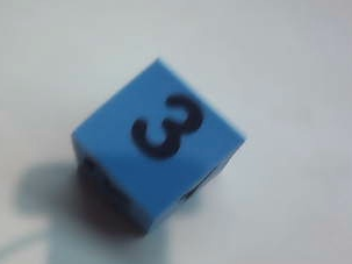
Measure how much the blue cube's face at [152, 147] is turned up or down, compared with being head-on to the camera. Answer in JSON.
{"direction": "up", "degrees": 18}
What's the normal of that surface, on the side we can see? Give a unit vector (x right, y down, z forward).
[0.13, -0.34, -0.93]
